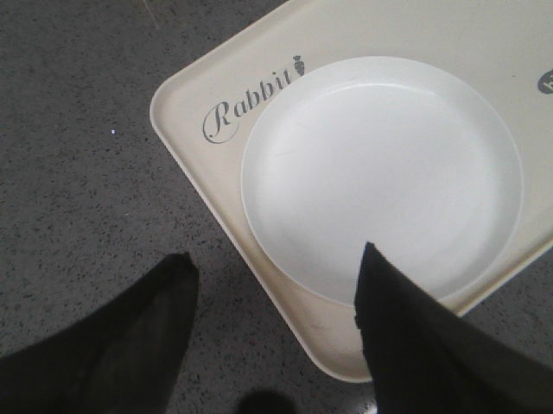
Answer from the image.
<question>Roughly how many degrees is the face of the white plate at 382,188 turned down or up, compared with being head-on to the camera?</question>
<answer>Up by 20°.</answer>
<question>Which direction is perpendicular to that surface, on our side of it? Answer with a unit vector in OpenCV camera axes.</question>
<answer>(-0.11, -0.30, -0.95)</answer>
